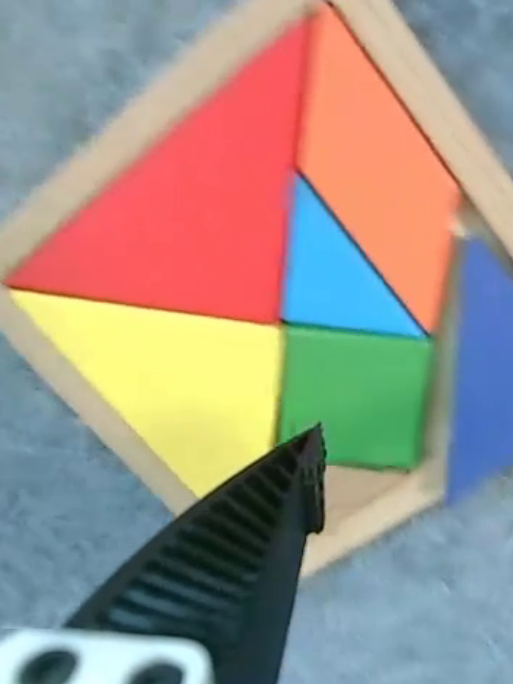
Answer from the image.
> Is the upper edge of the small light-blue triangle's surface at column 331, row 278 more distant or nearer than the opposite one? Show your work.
Normal (right, down, forward): x=-0.24, y=0.29, z=-0.93
Result: nearer
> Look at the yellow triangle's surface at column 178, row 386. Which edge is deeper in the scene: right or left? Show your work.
Normal (right, down, forward): x=-0.26, y=0.31, z=-0.91
Result: left
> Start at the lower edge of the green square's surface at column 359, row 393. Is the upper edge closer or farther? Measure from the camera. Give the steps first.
Normal (right, down, forward): x=-0.23, y=0.32, z=-0.92
Result: closer
